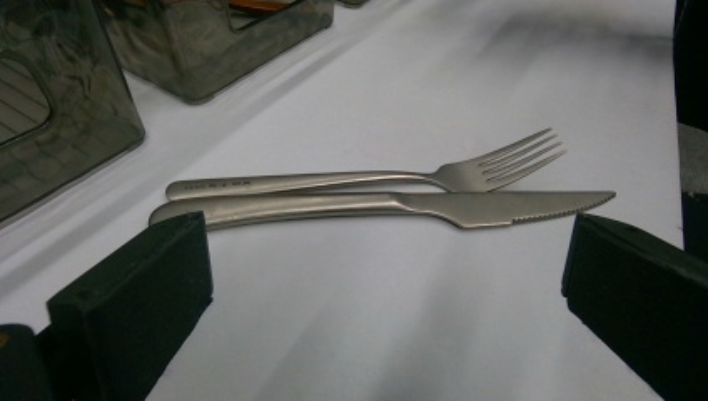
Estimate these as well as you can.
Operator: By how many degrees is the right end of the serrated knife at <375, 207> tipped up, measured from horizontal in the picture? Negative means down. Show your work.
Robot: Ends: right <615, 206>; left <151, 209>
Result: 0
